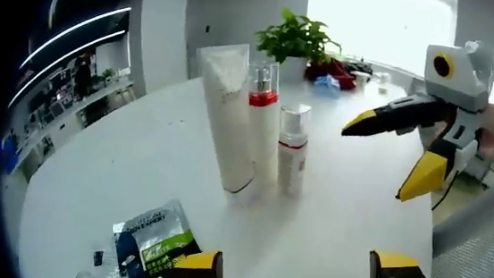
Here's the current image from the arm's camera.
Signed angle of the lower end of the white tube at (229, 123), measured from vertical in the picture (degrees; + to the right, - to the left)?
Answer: 6
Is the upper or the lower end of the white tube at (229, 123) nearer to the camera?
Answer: upper
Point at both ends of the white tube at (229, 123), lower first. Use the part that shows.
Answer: (240, 201) and (225, 45)
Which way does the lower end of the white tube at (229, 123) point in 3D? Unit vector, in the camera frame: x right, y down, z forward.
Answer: x=0.07, y=0.89, z=0.45
